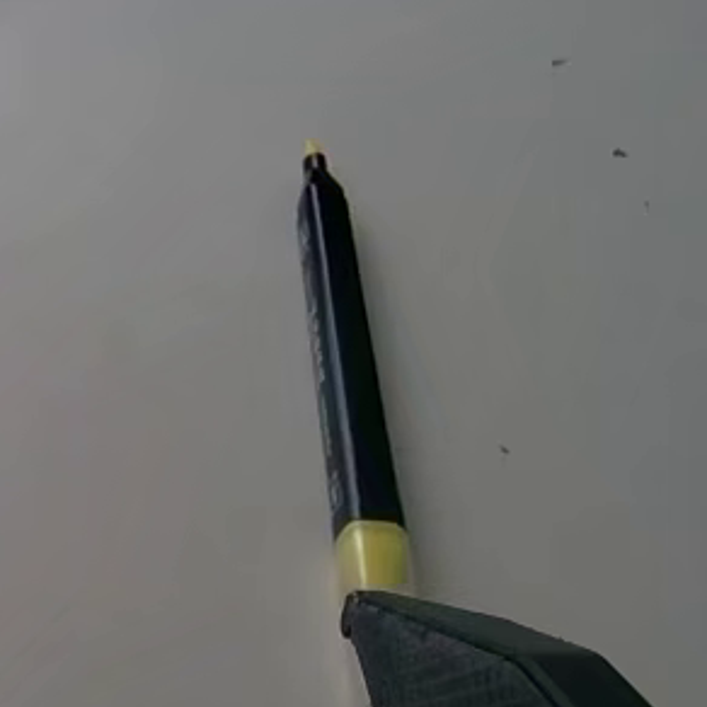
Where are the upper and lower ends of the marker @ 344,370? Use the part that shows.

308,142 and 378,590

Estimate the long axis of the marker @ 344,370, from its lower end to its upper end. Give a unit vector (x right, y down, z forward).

(-0.14, -0.77, 0.63)

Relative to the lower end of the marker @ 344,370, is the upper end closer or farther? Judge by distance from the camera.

Farther

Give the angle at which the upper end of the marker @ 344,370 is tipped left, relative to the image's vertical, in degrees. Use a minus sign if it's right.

9

